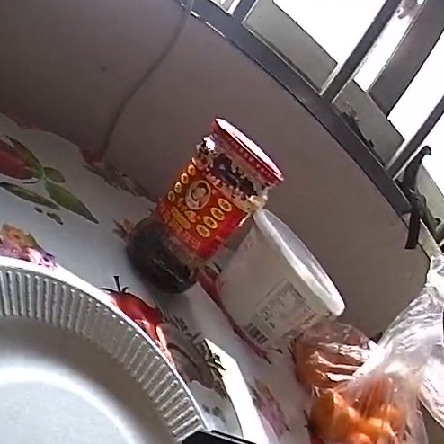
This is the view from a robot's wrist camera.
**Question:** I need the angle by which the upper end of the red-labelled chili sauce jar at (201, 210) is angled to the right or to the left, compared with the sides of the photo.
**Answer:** To the right by 38 degrees

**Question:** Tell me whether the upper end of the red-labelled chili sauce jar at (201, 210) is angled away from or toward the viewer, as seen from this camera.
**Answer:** Toward the viewer

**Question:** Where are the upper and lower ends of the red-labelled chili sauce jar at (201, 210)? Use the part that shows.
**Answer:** (253, 142) and (146, 277)

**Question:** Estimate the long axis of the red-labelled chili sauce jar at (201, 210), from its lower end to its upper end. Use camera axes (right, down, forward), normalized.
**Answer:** [0.65, -0.72, -0.22]

